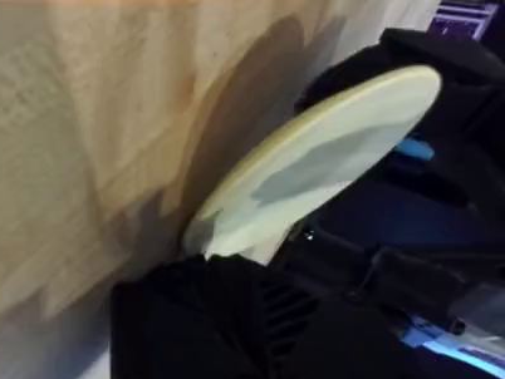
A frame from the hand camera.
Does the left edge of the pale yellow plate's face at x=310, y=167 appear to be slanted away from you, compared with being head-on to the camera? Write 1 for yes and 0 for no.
0
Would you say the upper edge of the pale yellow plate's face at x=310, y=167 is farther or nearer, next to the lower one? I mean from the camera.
Nearer.
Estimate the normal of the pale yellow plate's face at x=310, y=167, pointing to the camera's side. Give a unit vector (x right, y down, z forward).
[0.57, 0.77, -0.29]
